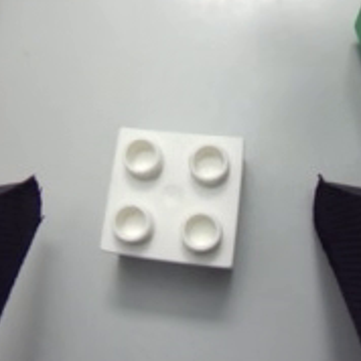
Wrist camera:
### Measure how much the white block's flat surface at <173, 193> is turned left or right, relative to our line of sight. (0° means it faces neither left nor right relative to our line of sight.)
Left by 6°.

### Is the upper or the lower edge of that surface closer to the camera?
Lower.

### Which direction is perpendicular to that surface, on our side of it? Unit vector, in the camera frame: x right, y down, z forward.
[-0.09, -0.19, -0.98]

